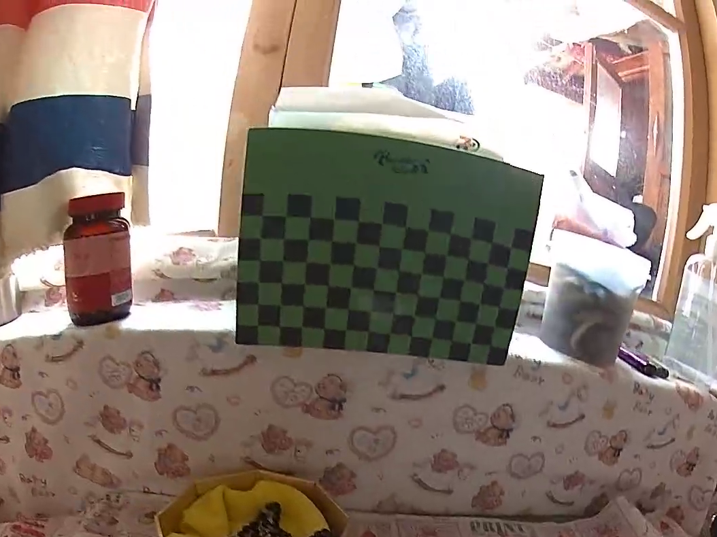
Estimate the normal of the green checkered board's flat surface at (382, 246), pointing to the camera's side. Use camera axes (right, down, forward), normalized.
x=0.08, y=0.16, z=-0.98

